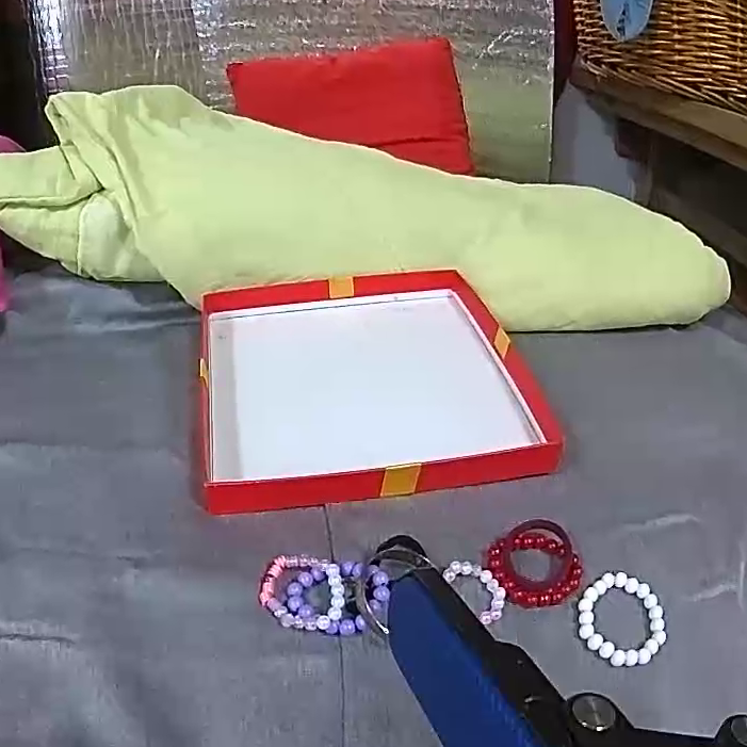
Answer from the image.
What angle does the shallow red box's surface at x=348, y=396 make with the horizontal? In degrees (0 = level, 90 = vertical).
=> 1°
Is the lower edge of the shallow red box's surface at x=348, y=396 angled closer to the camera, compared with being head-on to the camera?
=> yes
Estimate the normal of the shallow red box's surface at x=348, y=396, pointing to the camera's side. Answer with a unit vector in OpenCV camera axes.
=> [0.06, -0.84, -0.54]
